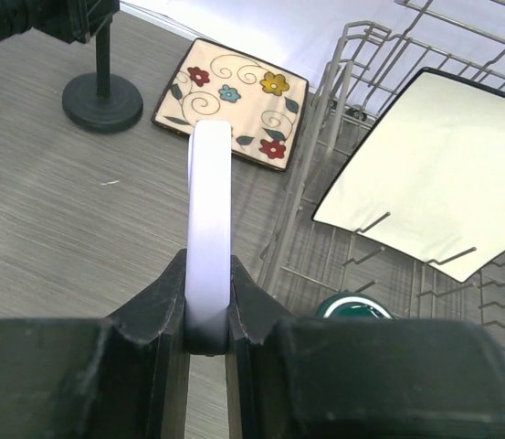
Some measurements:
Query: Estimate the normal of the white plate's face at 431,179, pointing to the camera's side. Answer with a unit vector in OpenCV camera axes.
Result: (-0.23, 0.73, -0.65)
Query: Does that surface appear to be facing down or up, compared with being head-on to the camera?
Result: down
